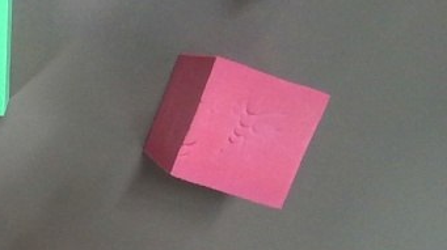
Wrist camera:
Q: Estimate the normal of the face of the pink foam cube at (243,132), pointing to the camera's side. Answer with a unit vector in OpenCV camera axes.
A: x=0.34, y=0.17, z=-0.93
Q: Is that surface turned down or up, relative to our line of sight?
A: down
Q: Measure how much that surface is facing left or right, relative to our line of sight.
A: right by 22°
